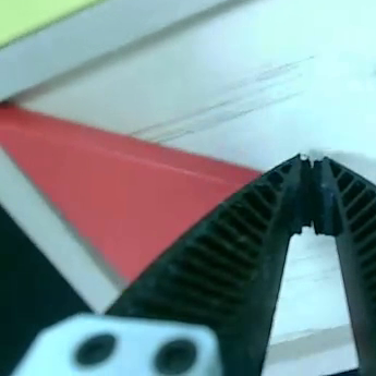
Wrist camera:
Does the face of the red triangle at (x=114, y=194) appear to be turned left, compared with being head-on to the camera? Yes
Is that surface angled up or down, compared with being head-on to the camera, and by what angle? 37° down
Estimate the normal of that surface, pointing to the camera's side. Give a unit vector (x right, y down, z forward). [-0.29, 0.55, -0.78]
